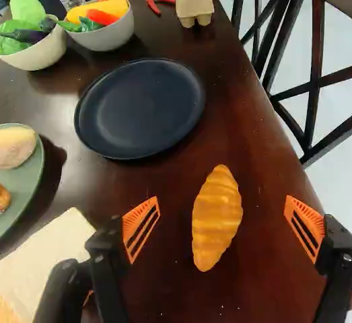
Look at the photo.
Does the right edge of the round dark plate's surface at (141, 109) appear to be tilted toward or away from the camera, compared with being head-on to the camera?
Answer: toward the camera
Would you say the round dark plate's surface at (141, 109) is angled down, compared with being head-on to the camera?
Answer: nope
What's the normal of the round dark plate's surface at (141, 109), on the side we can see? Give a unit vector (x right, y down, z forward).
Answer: (-0.28, -0.42, -0.86)
